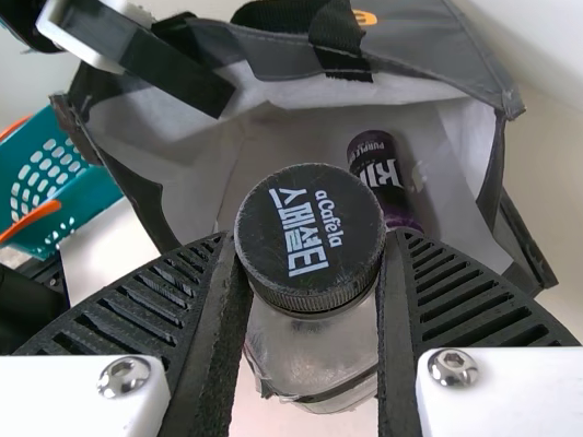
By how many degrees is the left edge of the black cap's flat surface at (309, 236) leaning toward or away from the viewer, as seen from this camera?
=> 6 degrees away
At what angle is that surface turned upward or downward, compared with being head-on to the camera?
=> 28 degrees up
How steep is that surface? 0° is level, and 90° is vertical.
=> 15 degrees
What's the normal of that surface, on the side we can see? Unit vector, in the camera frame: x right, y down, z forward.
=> (-0.13, -0.51, -0.85)
